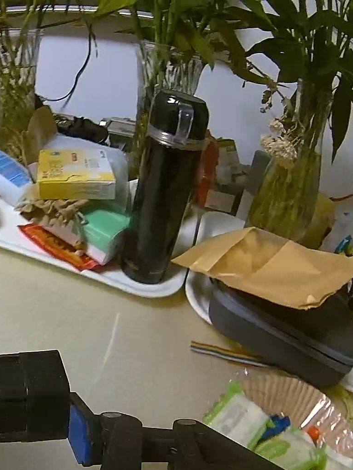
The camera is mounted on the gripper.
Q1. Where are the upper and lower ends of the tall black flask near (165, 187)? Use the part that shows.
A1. (186, 93) and (137, 281)

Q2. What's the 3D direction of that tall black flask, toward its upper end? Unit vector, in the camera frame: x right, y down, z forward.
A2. (0.30, -0.79, -0.53)

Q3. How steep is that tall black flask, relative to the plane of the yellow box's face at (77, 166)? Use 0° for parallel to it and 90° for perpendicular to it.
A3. 84°.

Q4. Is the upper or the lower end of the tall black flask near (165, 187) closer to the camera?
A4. The upper end.

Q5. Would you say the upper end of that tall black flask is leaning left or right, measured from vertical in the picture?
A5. Right.

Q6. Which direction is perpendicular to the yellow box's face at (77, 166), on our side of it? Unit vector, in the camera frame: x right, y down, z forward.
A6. (0.20, -0.80, -0.57)

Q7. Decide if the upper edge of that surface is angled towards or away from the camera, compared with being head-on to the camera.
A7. Away from the camera.

